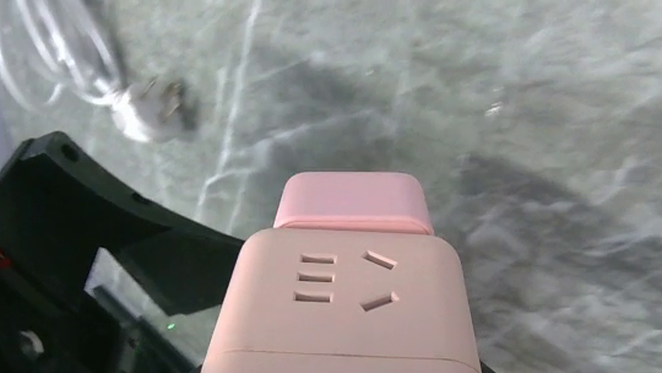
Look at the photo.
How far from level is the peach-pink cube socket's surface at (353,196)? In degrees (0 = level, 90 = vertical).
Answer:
84 degrees
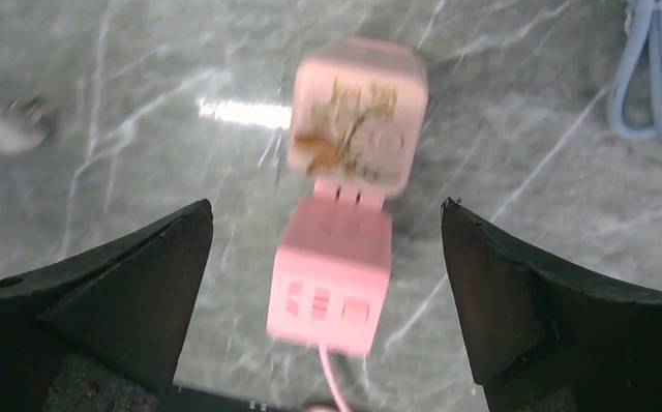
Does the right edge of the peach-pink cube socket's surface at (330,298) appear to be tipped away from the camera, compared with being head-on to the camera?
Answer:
no
